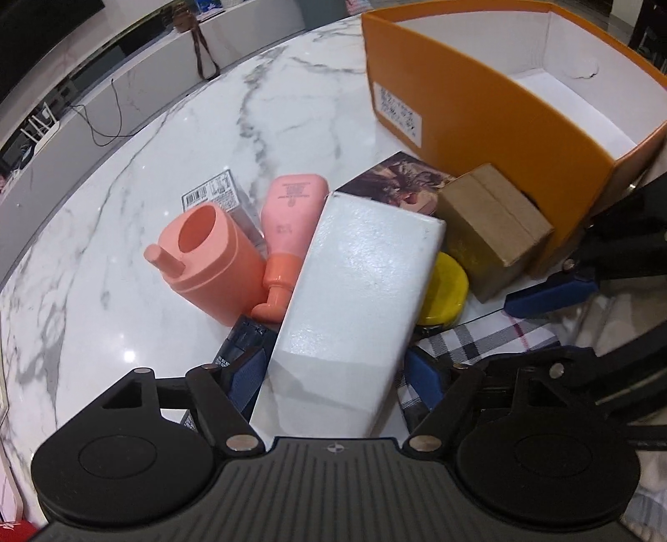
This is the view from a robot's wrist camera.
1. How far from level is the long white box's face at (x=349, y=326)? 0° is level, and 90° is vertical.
18°
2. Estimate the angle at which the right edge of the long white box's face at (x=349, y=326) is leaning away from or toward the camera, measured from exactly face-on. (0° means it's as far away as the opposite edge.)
toward the camera by 10°
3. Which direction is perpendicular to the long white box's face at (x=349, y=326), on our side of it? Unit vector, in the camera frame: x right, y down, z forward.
x=-0.22, y=-0.13, z=-0.97
